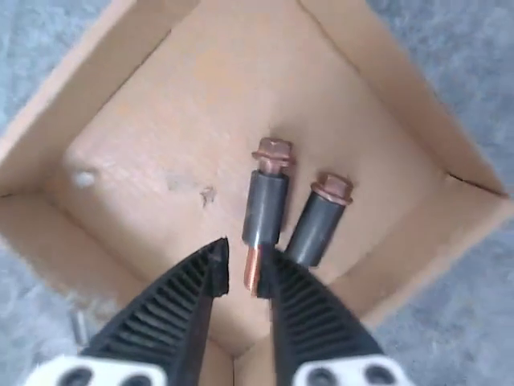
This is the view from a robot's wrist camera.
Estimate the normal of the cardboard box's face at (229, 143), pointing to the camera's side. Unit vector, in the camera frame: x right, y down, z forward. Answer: [-0.05, 0.19, -0.98]
